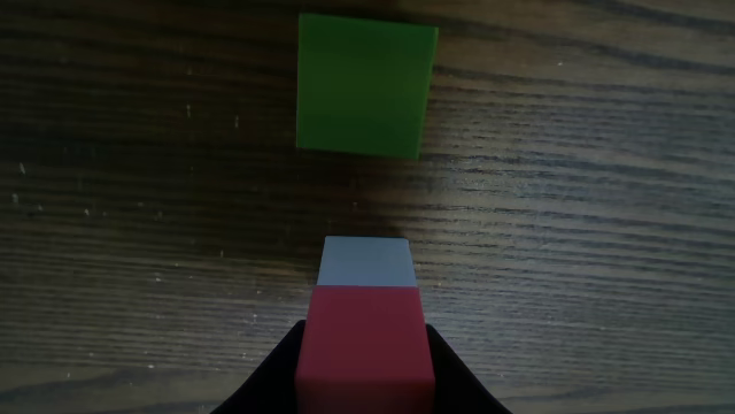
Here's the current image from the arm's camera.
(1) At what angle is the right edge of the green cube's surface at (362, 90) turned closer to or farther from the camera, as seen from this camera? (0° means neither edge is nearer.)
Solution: 1° farther from the camera
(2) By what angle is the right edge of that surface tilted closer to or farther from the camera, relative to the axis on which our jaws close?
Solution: 3° farther from the camera
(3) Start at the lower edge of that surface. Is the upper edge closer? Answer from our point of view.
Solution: yes
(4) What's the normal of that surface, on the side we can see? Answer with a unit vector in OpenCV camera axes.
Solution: x=0.03, y=0.43, z=-0.90
